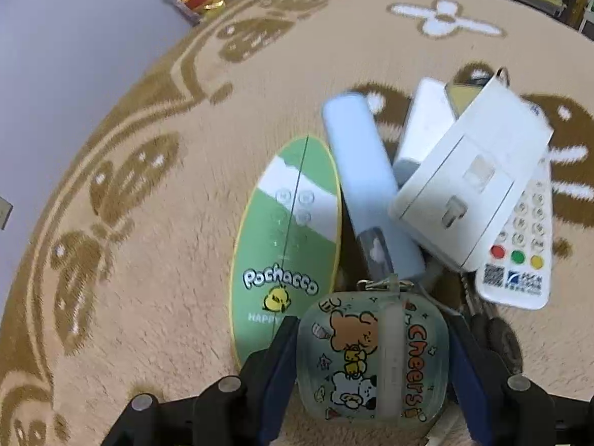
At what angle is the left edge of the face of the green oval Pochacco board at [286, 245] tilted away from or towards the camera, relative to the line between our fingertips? towards by 1 deg
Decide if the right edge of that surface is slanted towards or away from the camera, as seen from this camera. towards
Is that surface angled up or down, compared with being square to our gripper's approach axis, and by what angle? up by 36 deg
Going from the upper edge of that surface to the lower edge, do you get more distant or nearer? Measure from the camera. nearer
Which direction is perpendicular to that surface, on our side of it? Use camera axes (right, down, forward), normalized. x=-0.19, y=-0.41, z=-0.89
